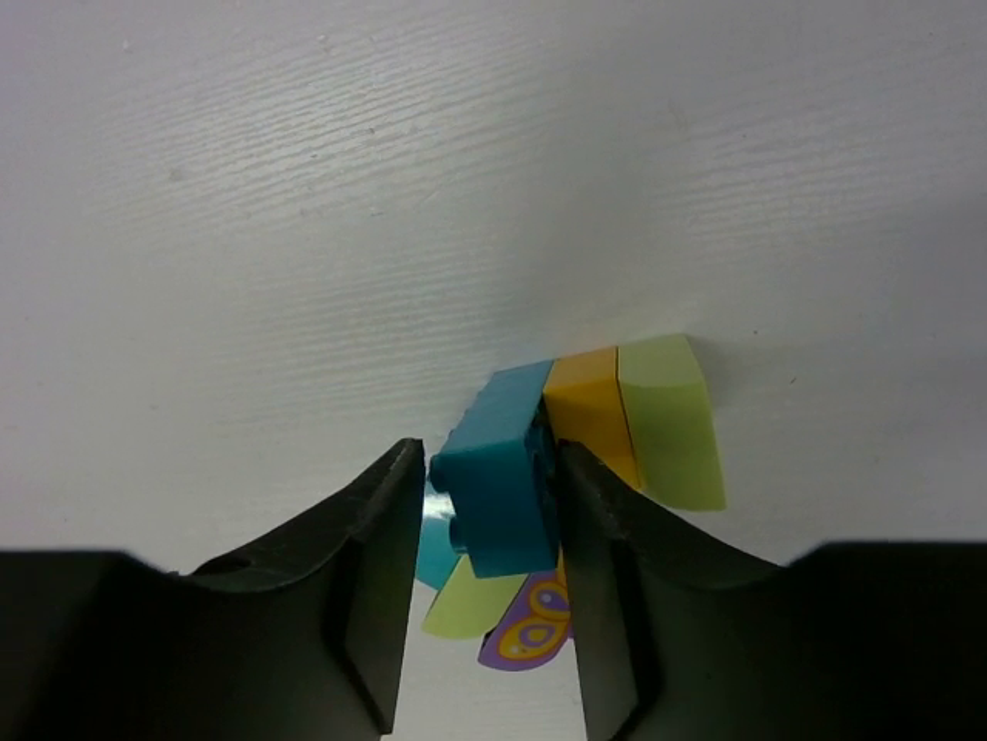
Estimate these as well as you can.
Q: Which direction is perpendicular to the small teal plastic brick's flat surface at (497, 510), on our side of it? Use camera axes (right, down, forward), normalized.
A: [-0.18, 0.24, -0.95]
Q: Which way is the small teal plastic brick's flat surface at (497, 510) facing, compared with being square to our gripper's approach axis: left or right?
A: Left
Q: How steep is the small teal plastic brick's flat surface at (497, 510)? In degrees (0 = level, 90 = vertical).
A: 2 deg
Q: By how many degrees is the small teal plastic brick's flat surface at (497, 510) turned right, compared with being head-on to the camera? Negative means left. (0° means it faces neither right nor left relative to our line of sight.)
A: -11
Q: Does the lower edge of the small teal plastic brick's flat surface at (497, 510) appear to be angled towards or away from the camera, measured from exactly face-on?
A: Away
